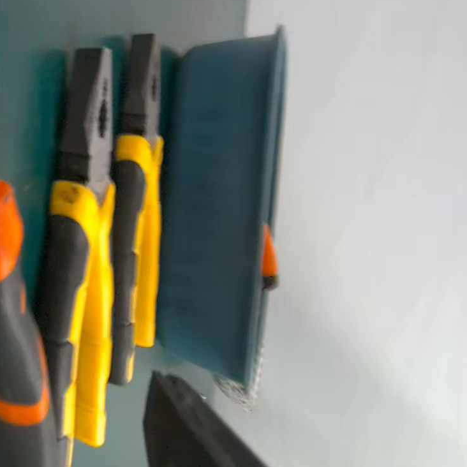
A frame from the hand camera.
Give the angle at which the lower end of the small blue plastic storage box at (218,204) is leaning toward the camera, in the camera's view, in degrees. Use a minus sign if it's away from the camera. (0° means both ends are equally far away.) -4
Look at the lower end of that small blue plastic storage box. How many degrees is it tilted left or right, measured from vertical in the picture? 3 degrees left
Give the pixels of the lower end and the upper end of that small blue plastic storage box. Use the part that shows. (209,384) and (227,31)
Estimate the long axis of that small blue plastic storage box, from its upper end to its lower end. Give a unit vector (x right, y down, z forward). [-0.08, 0.99, 0.11]
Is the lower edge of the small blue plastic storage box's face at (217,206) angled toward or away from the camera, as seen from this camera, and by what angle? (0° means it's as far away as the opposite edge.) 2 degrees away
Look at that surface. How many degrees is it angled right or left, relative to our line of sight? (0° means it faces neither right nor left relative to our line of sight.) 18 degrees left
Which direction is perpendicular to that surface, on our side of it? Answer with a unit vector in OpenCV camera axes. [-0.28, 0.09, -0.96]
